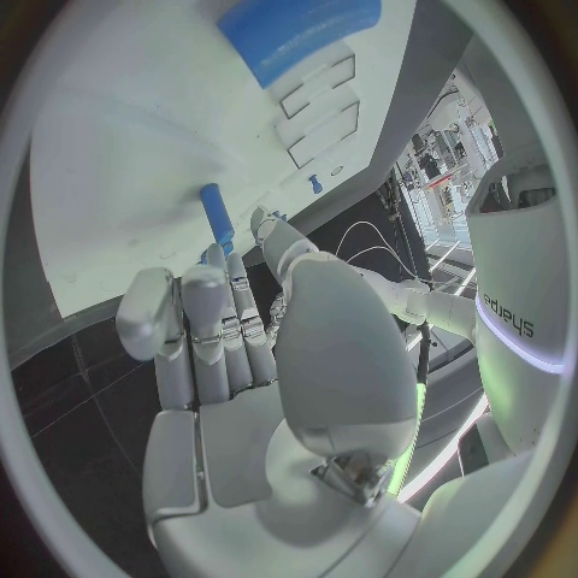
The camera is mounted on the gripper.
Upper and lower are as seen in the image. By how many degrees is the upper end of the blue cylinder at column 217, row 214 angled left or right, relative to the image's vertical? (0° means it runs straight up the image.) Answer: 20 degrees left
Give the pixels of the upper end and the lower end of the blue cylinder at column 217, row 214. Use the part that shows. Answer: column 206, row 185 and column 228, row 242
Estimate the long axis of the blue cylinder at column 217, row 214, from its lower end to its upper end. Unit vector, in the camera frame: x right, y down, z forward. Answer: x=-0.47, y=-0.88, z=-0.01
